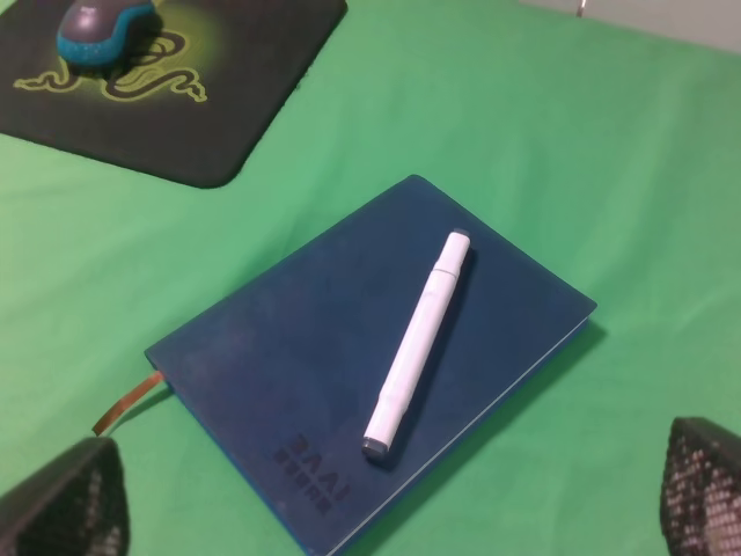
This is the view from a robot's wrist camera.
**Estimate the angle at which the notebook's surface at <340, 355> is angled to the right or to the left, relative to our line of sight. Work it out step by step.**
Normal (right, down, forward): (-0.01, -0.60, -0.80)
Result: left by 3°

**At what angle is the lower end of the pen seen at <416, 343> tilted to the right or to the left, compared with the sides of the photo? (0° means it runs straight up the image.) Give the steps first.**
Ends: lower <368, 458>; upper <463, 231>
Result: left by 23°

